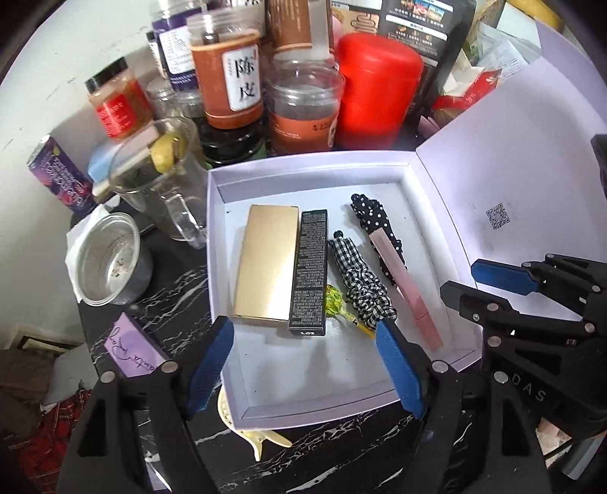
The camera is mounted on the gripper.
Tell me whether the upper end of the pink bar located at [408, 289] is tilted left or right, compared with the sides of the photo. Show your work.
Ends: upper [374, 230]; lower [437, 349]
Result: Left
